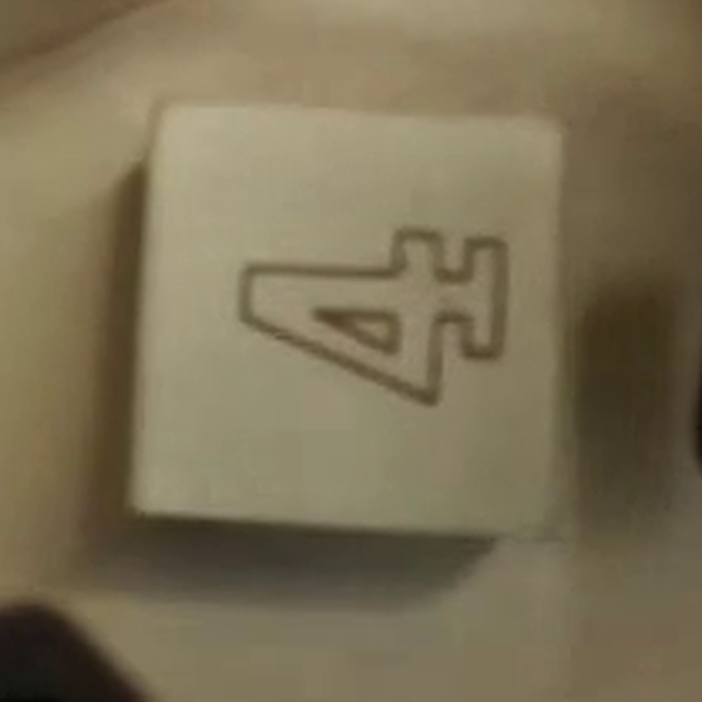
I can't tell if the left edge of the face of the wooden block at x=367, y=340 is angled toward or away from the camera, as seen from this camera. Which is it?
Toward the camera
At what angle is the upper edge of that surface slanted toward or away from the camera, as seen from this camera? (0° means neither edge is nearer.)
Away from the camera by 8 degrees
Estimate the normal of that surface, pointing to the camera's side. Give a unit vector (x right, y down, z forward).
(0.13, -0.13, -0.98)
